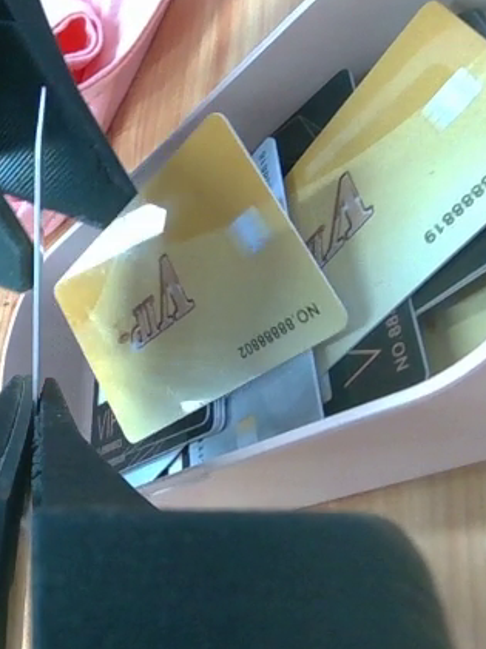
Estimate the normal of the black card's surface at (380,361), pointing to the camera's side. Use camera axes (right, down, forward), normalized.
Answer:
x=-0.73, y=-0.25, z=-0.63
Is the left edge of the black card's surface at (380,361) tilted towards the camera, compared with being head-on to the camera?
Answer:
Nope
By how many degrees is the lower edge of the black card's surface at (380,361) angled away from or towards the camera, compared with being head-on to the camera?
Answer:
Towards the camera by 16 deg
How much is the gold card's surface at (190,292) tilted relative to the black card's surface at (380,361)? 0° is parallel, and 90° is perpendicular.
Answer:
27 deg
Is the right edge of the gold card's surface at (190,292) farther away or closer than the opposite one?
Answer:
Closer
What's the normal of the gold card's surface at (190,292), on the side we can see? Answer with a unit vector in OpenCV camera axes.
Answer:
x=-0.57, y=0.15, z=-0.81
